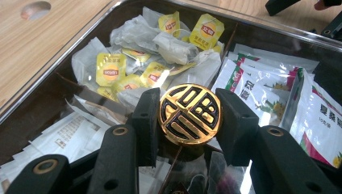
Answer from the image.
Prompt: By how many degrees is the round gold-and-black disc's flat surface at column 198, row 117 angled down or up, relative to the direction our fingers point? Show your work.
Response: Normal (right, down, forward): [-0.06, -0.45, -0.89]
Fingers: [0.00, -0.30, 0.95]
Result: up by 45°

